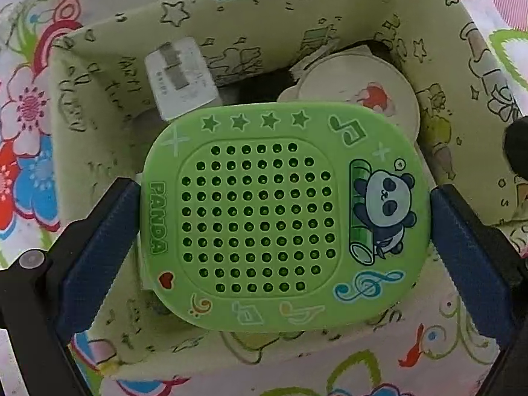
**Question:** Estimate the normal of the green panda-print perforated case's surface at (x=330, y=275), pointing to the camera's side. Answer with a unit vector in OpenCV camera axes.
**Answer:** x=-0.06, y=-0.05, z=-1.00

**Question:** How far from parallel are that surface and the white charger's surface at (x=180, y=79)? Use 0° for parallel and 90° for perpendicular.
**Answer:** 10 deg

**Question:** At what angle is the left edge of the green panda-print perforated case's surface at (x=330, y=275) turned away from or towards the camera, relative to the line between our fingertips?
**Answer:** Away from the camera by 1 deg

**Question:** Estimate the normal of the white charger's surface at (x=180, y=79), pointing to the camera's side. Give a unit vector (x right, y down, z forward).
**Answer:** x=-0.14, y=-0.21, z=-0.97

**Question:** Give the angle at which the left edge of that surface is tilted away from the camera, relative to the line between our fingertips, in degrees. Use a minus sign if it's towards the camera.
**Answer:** 6

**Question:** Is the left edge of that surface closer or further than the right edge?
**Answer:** Further

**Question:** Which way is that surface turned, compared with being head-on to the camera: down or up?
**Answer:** Up

